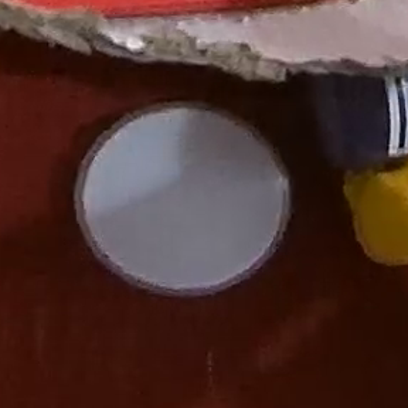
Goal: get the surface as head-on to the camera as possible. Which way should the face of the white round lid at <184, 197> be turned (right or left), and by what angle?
Turn it left by 1 deg

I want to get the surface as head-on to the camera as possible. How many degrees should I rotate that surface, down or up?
Turn it up by 1 deg

